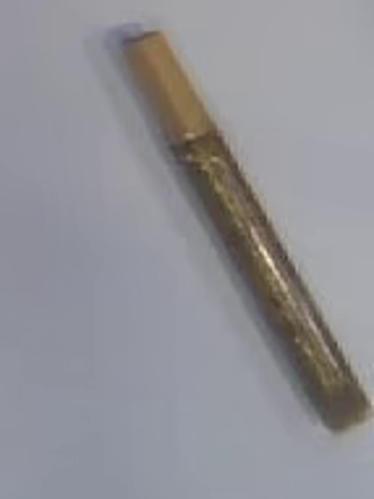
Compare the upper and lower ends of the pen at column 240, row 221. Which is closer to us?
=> Upper
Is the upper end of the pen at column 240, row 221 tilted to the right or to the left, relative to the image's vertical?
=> Left
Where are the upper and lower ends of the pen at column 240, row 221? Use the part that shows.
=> column 137, row 35 and column 352, row 427
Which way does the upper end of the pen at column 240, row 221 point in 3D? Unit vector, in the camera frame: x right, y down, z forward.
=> [-0.40, -0.86, -0.30]
